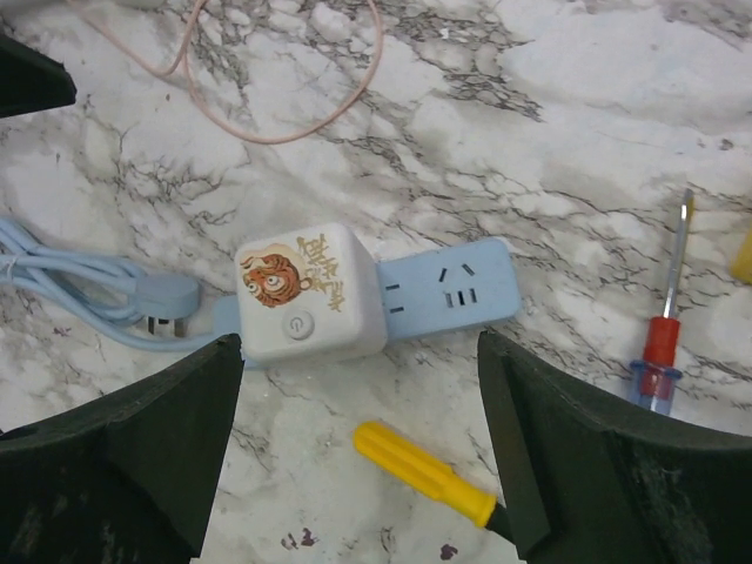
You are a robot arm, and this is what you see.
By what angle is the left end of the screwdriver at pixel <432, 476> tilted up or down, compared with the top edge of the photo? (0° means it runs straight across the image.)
33° up
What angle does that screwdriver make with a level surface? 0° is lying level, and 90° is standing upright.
2°
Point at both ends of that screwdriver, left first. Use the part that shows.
<357, 428> and <514, 530>
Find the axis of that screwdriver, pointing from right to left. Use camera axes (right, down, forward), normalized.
[-0.84, -0.45, 0.30]
